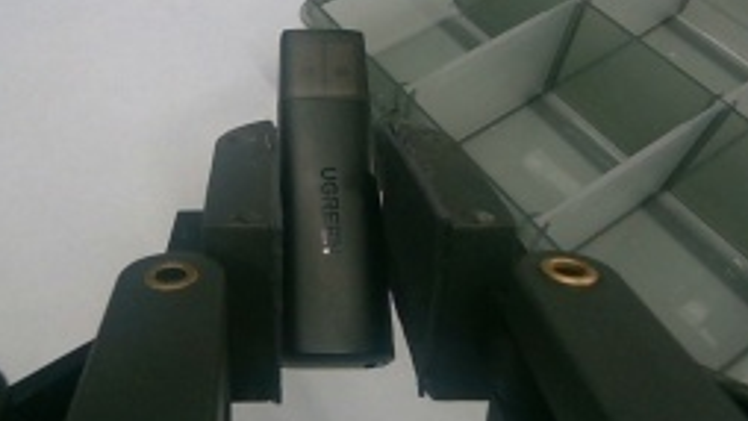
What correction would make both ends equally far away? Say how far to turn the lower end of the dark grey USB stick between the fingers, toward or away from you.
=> turn it 32 degrees away from me
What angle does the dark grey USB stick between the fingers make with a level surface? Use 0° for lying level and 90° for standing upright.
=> 1 degree
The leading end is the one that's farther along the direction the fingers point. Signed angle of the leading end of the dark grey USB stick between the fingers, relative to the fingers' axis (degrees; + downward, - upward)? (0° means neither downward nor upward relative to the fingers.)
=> -41
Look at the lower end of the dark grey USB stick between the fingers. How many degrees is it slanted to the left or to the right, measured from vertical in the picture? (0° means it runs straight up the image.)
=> 4 degrees right
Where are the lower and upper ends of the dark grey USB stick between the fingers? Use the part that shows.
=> (339, 366) and (318, 29)
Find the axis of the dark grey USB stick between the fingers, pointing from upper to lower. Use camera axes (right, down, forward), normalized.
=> x=0.09, y=0.87, z=-0.48
